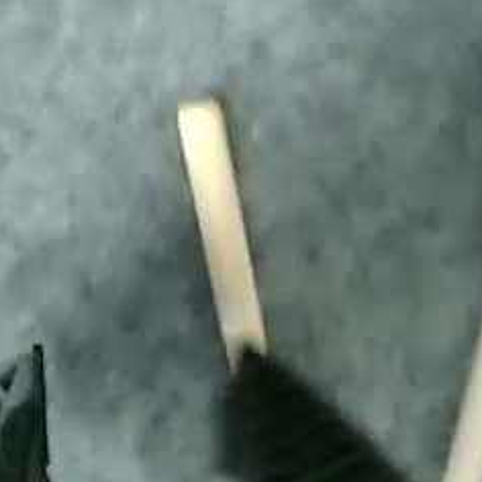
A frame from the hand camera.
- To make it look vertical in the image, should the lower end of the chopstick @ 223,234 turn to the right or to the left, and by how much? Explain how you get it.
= Ends: lower 249,367; upper 197,100
Result: turn it 11° left
